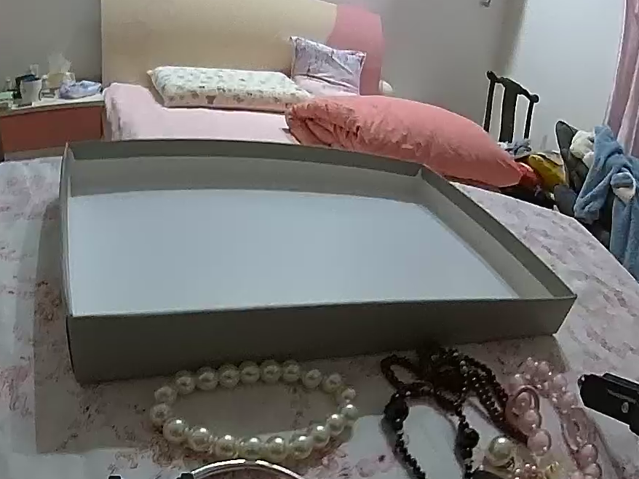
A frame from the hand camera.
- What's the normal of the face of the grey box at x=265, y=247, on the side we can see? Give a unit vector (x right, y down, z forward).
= (0.26, -0.85, -0.46)
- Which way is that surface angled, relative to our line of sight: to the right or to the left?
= Right
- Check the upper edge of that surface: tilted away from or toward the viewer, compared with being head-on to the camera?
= Away
